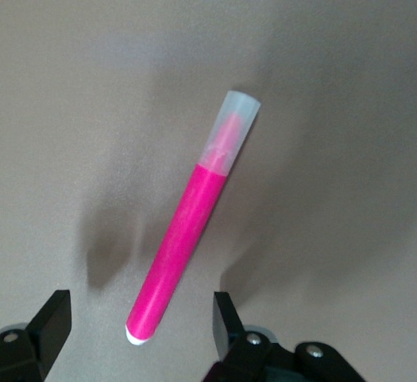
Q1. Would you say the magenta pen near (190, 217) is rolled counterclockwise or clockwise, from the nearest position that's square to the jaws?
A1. clockwise

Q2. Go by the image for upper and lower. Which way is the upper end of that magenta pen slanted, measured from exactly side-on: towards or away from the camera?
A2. towards the camera

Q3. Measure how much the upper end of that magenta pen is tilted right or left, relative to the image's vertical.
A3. right by 24°

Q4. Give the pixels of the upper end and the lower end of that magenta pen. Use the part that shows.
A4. (245, 94) and (132, 344)

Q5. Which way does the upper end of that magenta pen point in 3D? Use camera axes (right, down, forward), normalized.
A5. x=0.41, y=-0.91, z=-0.11

